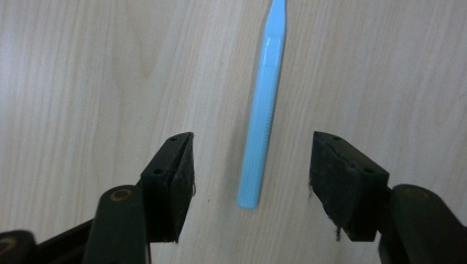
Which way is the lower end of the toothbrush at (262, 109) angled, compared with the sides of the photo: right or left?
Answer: Left.
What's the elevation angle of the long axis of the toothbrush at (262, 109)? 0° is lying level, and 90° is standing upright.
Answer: 2 degrees.
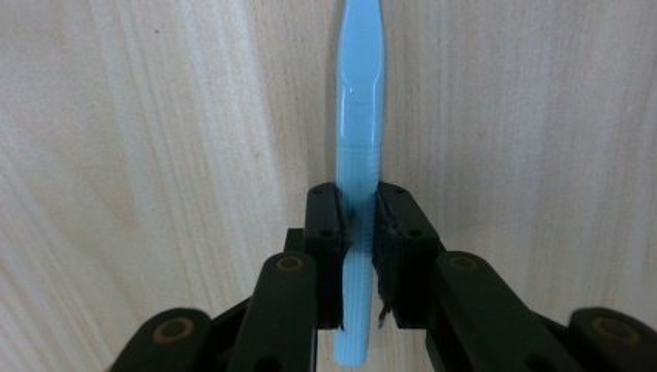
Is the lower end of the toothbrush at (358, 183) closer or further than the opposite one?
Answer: Further.
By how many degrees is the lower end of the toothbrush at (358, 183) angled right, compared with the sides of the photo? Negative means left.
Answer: 0
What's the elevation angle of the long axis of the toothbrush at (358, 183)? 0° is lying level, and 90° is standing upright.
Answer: 5 degrees.
